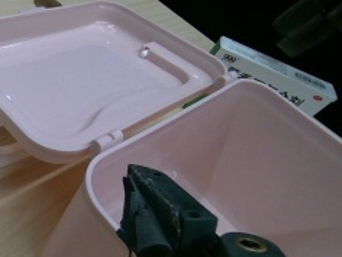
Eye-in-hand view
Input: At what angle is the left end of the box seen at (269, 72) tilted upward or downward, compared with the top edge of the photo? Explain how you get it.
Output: Ends: left (215, 46); right (333, 102)
Result: 25 degrees upward
